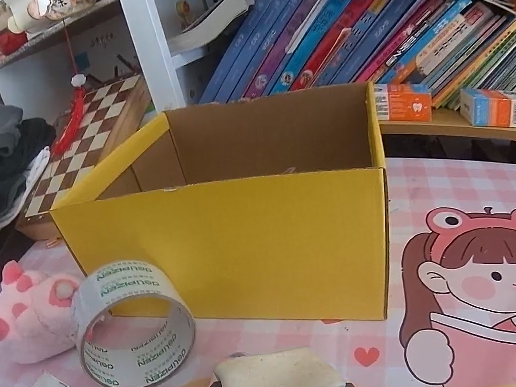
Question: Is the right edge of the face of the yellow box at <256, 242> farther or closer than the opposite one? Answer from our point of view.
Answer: Closer.

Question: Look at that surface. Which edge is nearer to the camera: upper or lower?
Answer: Upper.

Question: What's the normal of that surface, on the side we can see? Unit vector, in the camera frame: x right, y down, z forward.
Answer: x=-0.21, y=0.52, z=-0.83

